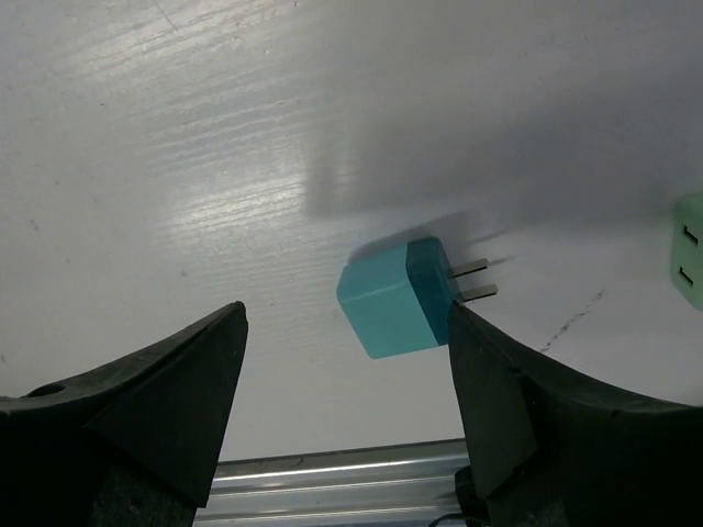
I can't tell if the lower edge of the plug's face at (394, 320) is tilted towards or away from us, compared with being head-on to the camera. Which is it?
away from us
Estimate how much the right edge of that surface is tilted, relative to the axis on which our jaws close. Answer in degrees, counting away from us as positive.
-10
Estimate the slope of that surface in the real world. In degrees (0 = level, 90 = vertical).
4°
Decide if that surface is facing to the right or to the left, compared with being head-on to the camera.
to the left
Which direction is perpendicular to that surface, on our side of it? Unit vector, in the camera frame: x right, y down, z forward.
x=-0.20, y=0.51, z=-0.84
